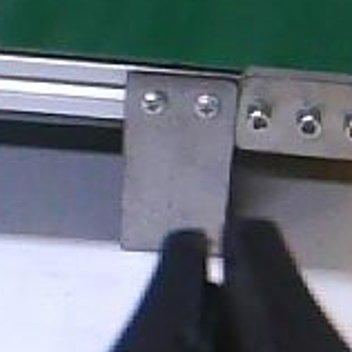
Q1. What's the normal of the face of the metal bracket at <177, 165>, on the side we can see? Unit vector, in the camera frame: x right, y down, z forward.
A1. (-0.06, 0.64, -0.77)

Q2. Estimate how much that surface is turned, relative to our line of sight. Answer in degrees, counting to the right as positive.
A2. -5

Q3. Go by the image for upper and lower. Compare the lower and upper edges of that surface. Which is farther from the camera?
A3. Lower.

